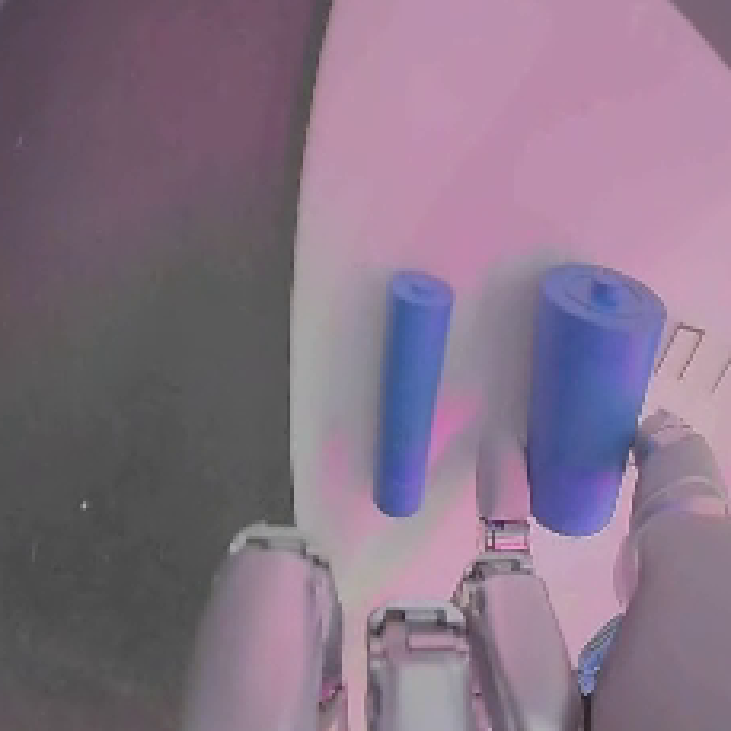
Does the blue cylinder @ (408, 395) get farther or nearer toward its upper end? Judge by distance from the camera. nearer
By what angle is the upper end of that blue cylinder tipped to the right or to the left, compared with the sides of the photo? right by 6°
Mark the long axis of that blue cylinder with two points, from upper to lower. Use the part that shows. (422, 274) and (399, 516)
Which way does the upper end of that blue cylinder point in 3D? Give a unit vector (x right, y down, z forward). (0.05, -0.90, -0.43)
